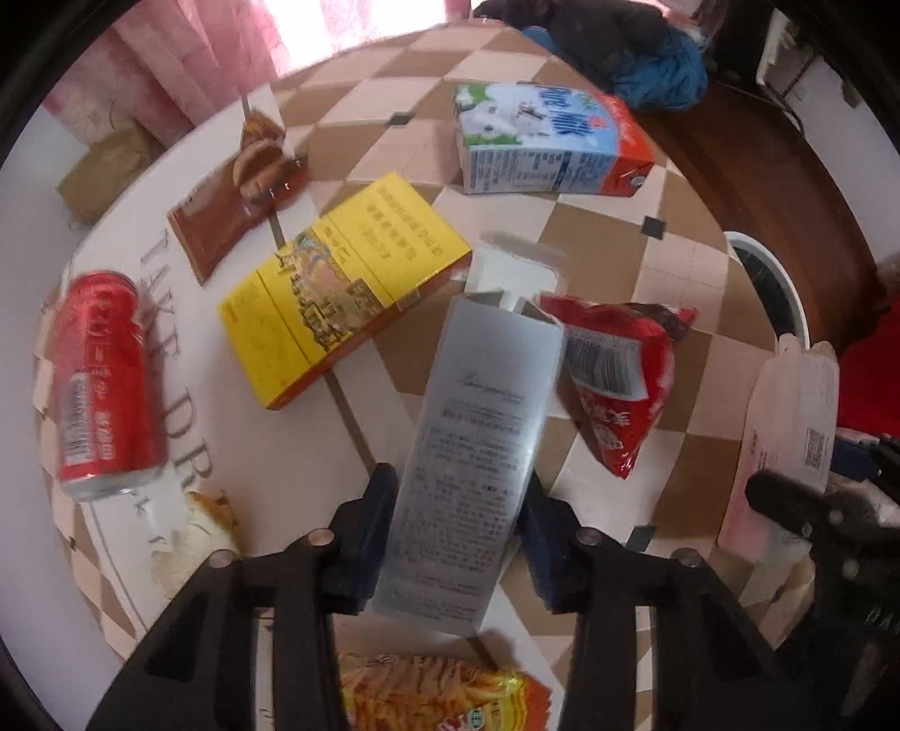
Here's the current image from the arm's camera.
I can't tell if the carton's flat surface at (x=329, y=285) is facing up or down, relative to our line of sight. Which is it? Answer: Up
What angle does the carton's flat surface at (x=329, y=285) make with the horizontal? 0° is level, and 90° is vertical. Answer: 0 degrees
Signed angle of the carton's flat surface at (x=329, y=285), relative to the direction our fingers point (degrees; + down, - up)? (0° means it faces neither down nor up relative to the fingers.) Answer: -21
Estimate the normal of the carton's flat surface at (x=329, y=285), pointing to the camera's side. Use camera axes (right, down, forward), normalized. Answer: (-0.02, -0.15, -0.99)
